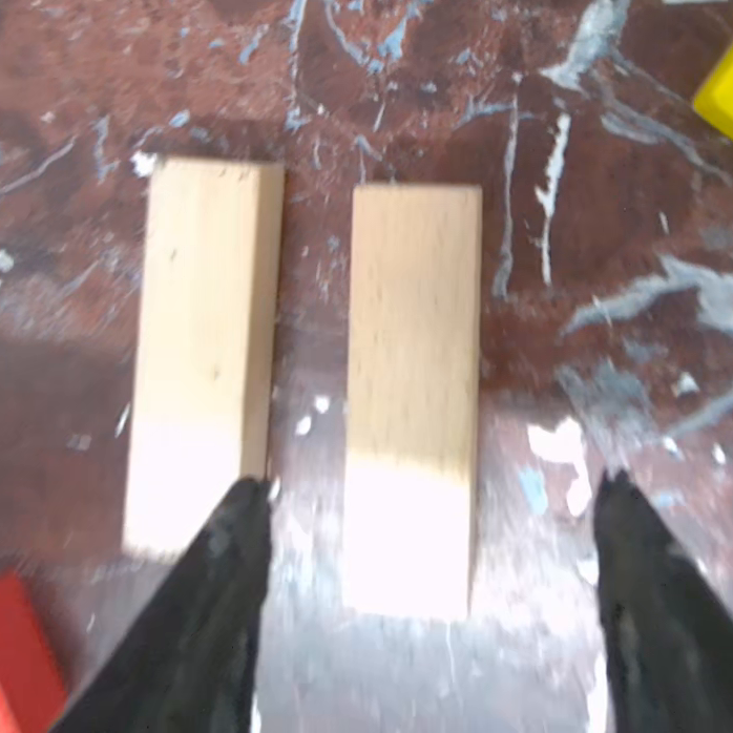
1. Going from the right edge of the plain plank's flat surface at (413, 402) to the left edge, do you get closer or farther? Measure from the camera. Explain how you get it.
Normal (right, down, forward): (-0.24, 0.27, -0.93)
Result: Farther.
